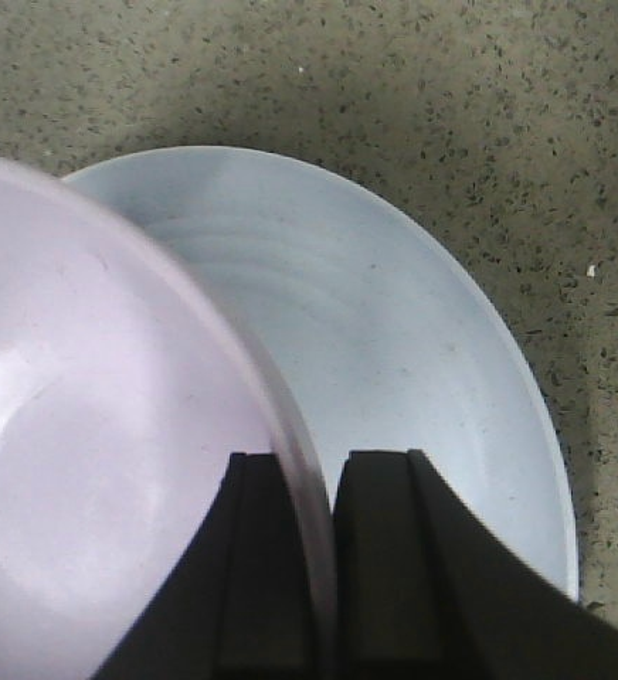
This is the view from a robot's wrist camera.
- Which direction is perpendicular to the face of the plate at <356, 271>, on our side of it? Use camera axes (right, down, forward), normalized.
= (-0.33, 0.05, -0.94)
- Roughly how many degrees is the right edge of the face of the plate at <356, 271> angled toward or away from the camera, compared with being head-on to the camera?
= 16 deg toward the camera
